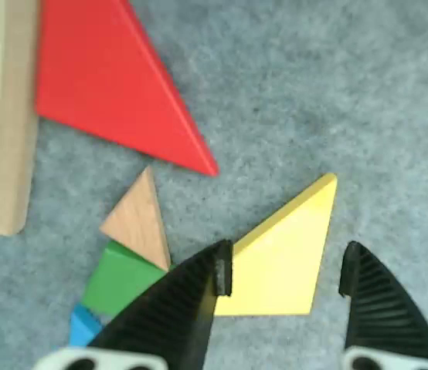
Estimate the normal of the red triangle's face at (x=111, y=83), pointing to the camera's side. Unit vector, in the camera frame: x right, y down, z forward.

[-0.13, 0.42, -0.90]

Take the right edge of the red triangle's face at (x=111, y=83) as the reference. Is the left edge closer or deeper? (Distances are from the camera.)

Deeper.

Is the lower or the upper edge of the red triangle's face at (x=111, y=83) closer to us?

The upper edge.

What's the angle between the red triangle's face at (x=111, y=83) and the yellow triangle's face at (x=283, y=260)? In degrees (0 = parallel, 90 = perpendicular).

5°.

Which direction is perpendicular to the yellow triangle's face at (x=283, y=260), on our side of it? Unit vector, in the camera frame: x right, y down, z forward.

[-0.05, 0.40, -0.91]

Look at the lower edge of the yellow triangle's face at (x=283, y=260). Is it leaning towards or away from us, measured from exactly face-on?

Away from us.

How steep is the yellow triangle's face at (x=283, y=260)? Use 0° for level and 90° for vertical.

4°.

